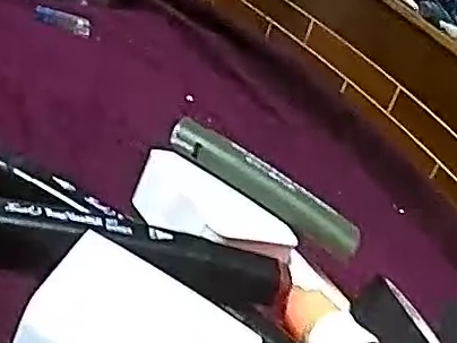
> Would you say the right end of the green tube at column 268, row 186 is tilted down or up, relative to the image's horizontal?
Down
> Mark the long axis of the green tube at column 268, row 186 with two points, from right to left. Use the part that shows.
column 356, row 254 and column 174, row 126
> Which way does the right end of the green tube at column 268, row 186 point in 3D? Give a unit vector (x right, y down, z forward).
x=0.86, y=0.51, z=-0.04
